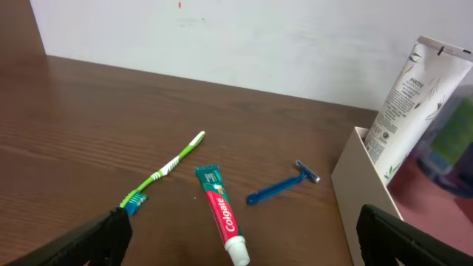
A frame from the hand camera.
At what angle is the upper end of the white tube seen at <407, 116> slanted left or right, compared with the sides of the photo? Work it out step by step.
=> Ends: upper <452, 41>; lower <370, 177>
Result: 31° right
